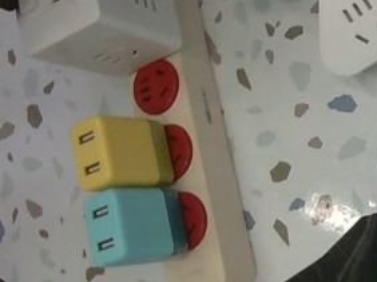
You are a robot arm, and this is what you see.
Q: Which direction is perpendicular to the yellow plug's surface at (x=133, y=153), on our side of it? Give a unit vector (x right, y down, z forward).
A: (0.67, -0.33, -0.67)
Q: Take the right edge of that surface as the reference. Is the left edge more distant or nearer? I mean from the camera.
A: nearer
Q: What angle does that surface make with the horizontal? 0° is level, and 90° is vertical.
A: 87 deg
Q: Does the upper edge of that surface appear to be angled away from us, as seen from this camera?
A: yes
